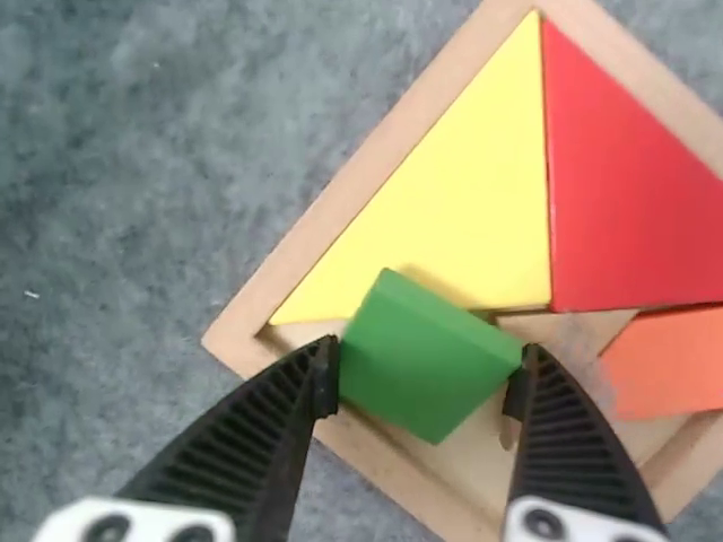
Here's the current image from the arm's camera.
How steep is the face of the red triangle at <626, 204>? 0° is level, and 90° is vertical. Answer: 1°.
